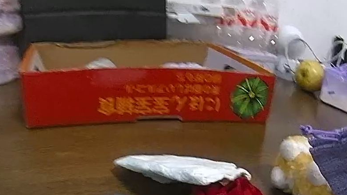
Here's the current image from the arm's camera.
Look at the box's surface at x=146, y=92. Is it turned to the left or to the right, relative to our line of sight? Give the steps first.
Normal (right, down, forward): [0.31, 0.34, -0.89]
Result: Right
